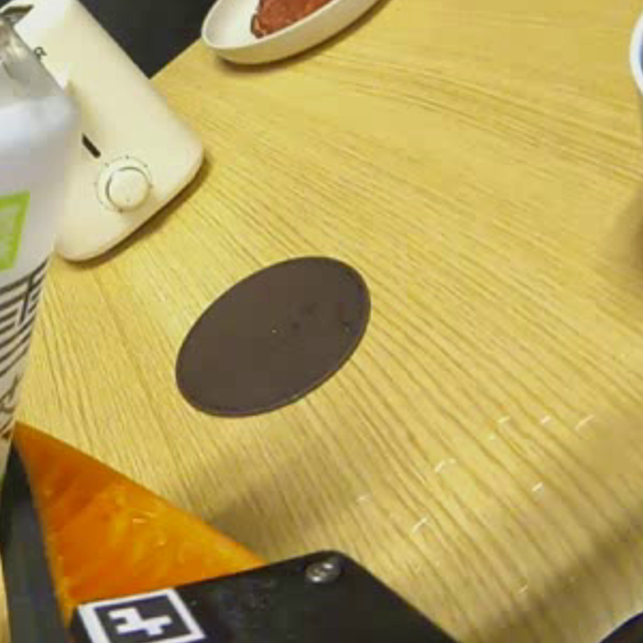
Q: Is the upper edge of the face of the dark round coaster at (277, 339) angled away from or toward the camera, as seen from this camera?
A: away
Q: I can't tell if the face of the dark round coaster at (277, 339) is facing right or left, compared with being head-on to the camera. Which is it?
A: left
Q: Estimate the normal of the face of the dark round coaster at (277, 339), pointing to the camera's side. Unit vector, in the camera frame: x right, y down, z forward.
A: [-0.36, -0.60, -0.71]
